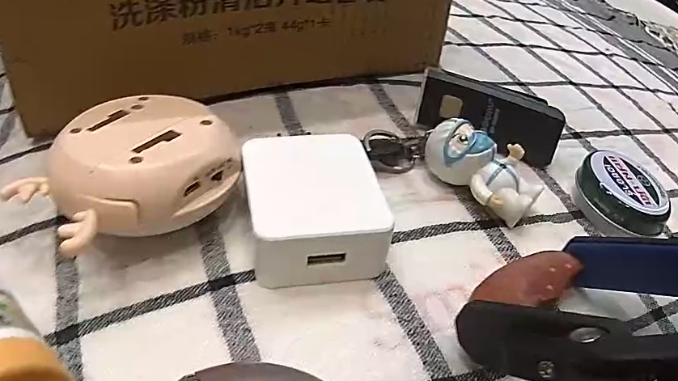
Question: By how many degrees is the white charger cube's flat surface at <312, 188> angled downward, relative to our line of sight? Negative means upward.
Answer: -50

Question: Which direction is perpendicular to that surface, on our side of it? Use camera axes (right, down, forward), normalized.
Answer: [0.11, -0.76, -0.64]

